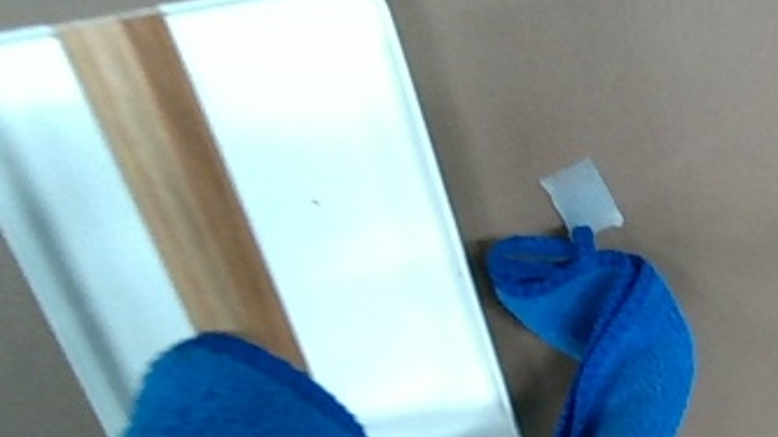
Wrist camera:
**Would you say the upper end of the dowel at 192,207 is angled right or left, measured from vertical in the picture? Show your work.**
Ends: upper 102,17; lower 273,378
Result: Left

